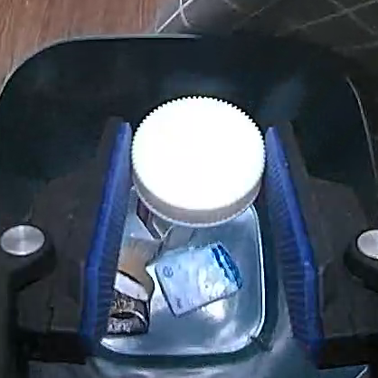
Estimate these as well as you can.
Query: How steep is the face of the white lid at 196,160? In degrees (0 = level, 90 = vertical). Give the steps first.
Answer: Normal (right, down, forward): (0.01, -0.38, -0.92)
Up: (0.07, -0.24, -0.97)
Result: 9°
